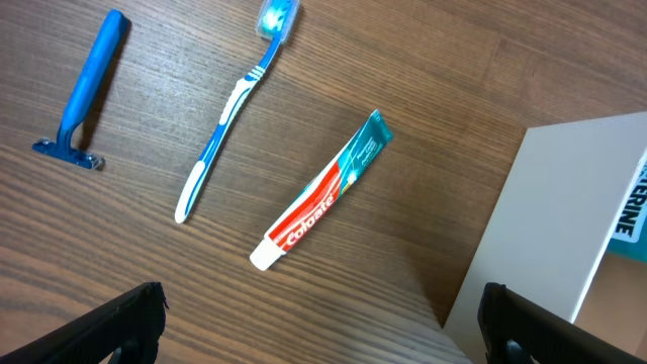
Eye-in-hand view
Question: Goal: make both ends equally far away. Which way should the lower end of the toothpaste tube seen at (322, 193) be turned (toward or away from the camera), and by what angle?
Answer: Turn it away from the camera by 1 degree.

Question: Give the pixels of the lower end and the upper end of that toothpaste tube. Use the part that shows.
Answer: (255, 266) and (388, 120)

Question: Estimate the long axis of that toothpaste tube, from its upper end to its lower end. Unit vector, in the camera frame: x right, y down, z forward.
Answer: (-0.68, 0.74, -0.04)

